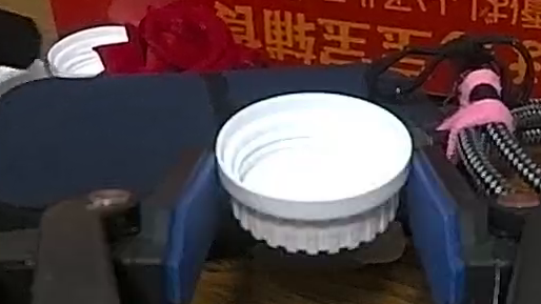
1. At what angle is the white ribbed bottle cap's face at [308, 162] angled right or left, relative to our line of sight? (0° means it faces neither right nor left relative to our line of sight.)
7 degrees left
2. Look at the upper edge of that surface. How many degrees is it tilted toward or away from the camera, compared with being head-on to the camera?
52 degrees away
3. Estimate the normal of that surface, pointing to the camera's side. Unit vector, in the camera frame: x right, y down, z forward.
(-0.10, -0.80, -0.60)
